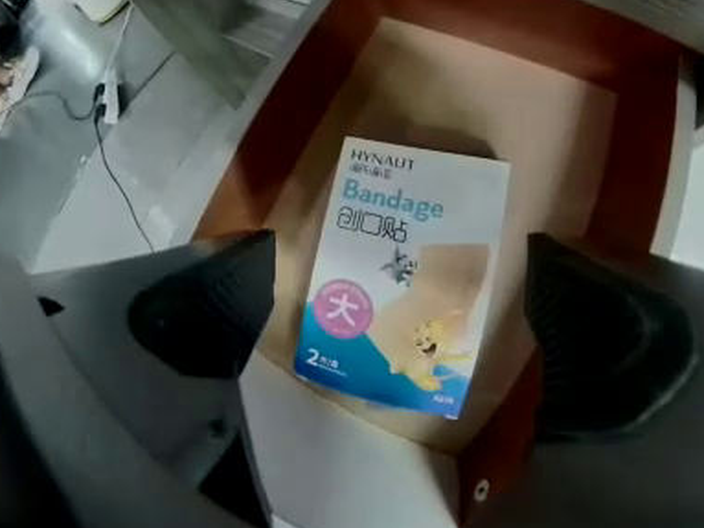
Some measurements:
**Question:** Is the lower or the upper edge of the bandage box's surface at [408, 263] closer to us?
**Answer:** The upper edge.

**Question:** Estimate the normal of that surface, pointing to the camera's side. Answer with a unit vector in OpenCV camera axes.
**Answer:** [-0.31, 0.23, -0.92]

